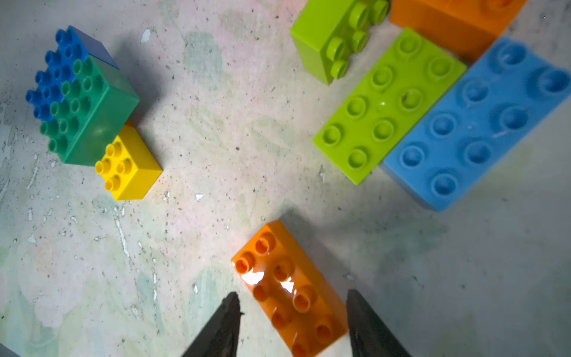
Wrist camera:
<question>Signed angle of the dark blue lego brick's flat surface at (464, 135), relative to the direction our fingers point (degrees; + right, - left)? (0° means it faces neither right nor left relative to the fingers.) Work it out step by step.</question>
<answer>Normal (right, down, forward): (-0.38, -0.08, -0.92)
Fingers: (0.02, -0.42, 0.91)
Result: -24</answer>
